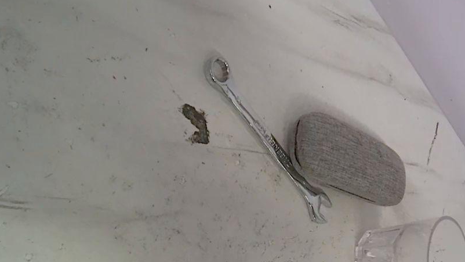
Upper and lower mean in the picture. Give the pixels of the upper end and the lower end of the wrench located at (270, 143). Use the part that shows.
(205, 62) and (330, 218)
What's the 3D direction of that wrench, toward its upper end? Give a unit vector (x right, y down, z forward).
x=-0.65, y=-0.71, z=-0.25
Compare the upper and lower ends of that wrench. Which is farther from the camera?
the lower end
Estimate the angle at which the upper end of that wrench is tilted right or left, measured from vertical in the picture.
39° left
